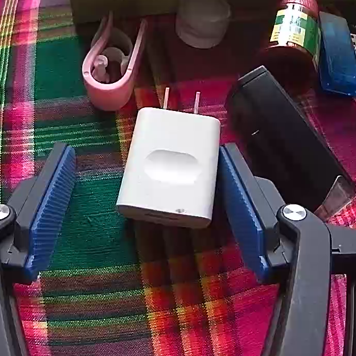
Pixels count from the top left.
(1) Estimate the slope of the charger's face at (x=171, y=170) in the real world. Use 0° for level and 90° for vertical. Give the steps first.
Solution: Normal (right, down, forward): x=0.10, y=-0.33, z=-0.94
Up: x=0.13, y=-0.31, z=-0.94
Result: 2°
